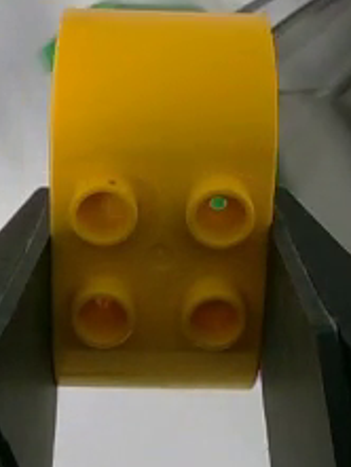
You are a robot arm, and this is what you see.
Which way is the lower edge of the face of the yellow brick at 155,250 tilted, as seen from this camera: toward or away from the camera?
away
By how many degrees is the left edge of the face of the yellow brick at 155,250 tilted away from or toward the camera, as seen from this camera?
toward by 1 degree
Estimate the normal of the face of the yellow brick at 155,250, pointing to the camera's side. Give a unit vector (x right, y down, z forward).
[0.03, 0.35, -0.94]
